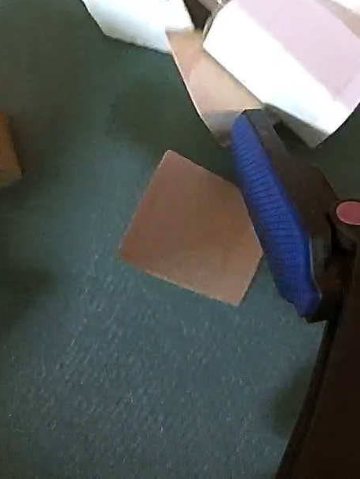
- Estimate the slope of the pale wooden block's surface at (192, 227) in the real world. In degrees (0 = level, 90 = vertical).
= 25°
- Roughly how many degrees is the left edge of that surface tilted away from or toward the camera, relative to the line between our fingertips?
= 2° toward the camera
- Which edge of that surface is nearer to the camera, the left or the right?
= the left edge
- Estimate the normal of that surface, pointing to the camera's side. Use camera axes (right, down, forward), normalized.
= (0.17, -0.01, -0.99)
